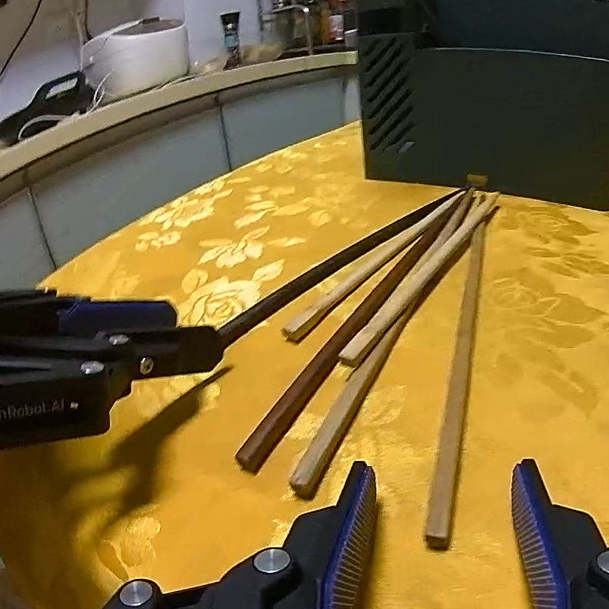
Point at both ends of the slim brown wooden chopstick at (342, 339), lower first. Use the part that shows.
(242, 467) and (449, 214)
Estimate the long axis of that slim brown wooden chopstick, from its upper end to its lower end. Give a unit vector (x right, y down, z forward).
x=-0.52, y=0.50, z=-0.69
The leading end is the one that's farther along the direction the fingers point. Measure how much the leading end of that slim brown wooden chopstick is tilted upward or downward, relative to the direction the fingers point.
Up by 24 degrees.
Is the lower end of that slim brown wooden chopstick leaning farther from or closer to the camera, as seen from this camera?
Closer.
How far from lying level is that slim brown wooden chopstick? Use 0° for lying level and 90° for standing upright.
1 degree.
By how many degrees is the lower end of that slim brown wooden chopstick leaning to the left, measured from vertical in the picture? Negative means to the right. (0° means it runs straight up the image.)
39
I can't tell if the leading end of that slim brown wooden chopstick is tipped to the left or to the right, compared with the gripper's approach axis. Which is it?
Right.
